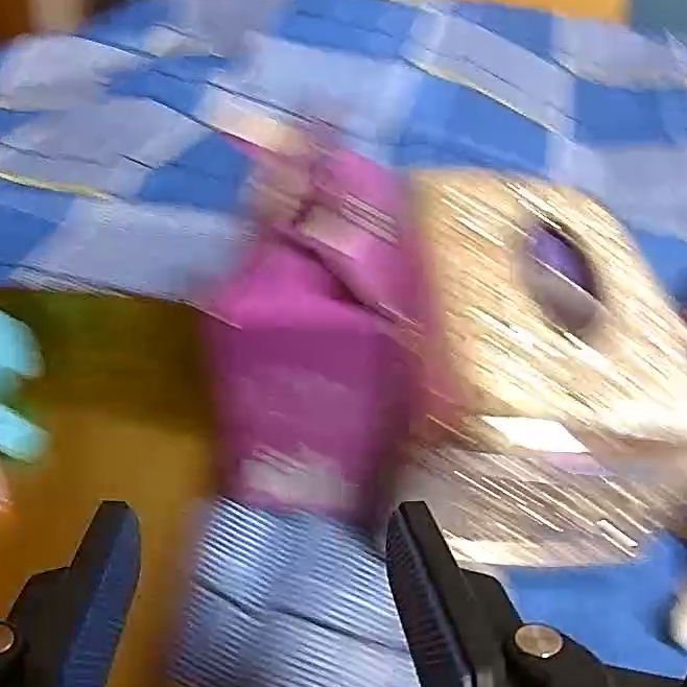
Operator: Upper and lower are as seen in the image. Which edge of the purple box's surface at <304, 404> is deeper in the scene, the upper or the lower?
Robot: lower
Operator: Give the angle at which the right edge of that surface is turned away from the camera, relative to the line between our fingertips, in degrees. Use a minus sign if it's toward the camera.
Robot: -6
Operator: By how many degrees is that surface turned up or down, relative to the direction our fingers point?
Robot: 27° down
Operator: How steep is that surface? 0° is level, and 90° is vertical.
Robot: 87°
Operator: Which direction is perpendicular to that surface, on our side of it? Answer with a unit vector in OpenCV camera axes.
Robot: x=-0.01, y=0.66, z=-0.75
